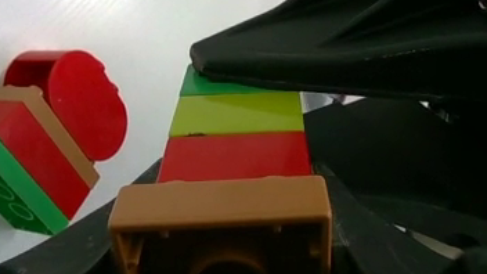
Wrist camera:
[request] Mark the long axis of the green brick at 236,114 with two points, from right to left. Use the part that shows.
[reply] 302,111 and 168,117
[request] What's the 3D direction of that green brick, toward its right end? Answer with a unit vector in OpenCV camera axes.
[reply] (1.00, -0.04, 0.00)
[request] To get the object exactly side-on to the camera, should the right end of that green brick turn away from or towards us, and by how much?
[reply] Turn it 1° away from us
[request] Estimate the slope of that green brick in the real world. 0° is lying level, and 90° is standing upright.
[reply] 62°
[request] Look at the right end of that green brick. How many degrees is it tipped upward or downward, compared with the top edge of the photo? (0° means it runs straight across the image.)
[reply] 2° up
